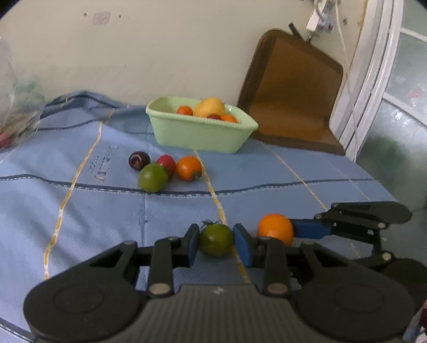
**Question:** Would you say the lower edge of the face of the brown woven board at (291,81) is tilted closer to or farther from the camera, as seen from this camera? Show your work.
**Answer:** Normal (right, down, forward): (0.35, 0.60, -0.72)
Result: Farther.

